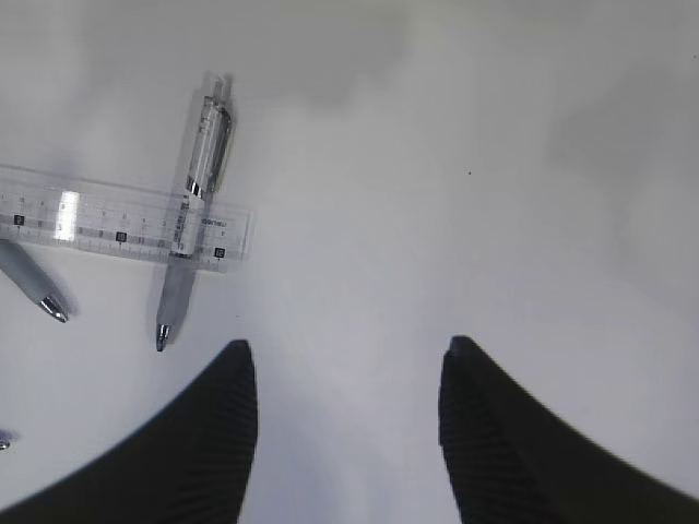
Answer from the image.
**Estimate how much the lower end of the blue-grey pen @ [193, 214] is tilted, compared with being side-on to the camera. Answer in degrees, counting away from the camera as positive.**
7

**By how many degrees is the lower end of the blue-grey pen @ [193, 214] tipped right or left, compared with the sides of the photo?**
13 degrees left

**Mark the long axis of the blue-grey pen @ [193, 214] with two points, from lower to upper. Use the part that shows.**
[160, 351] and [224, 78]

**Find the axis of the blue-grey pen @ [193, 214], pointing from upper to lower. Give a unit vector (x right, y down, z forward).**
x=-0.25, y=0.96, z=0.13

